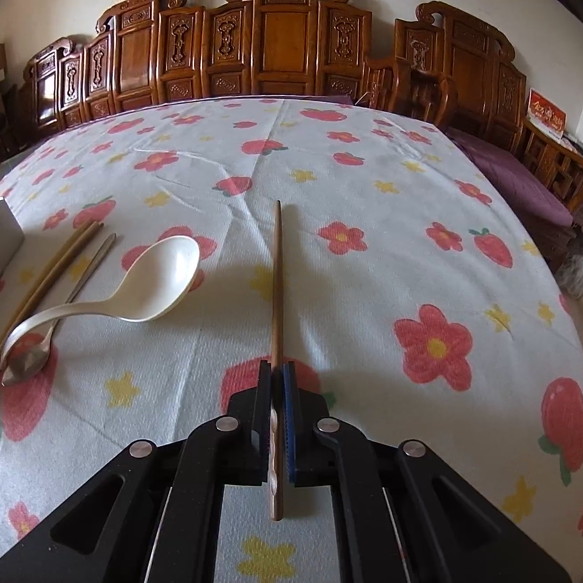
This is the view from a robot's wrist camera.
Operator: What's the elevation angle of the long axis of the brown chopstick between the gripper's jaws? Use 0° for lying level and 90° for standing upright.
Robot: 4°
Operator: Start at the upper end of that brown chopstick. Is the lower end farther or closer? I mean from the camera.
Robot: closer
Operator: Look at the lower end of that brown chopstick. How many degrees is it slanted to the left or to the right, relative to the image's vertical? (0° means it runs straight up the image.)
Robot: 0°
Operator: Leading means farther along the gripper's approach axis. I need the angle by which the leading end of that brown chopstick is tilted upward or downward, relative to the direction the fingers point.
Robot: up by 36°
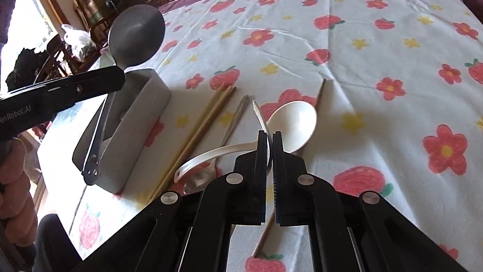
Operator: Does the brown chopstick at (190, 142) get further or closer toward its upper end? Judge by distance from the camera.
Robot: further
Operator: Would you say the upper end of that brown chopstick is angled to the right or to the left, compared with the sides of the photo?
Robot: right
